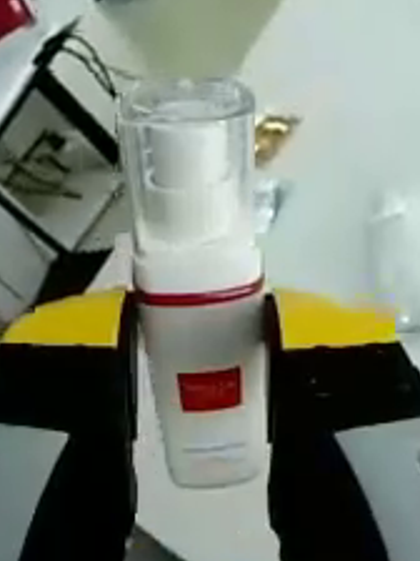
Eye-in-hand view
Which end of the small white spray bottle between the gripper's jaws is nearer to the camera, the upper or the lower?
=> Upper.
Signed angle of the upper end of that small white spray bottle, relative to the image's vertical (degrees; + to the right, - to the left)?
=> -5
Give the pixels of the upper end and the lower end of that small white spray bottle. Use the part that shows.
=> (181,80) and (218,485)
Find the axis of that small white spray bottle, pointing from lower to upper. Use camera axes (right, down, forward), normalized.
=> x=-0.06, y=-0.85, z=-0.53
